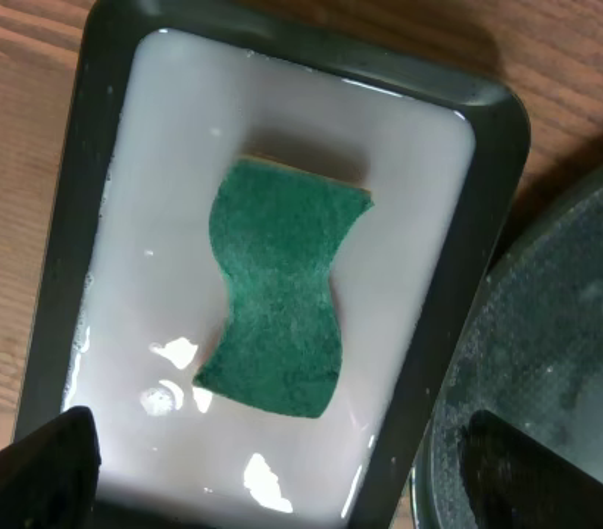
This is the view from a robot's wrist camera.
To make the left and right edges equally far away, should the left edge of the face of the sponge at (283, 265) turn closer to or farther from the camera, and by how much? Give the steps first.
Normal (right, down, forward): x=0.07, y=0.27, z=-0.96
Result: Turn it farther from the camera by 2°.
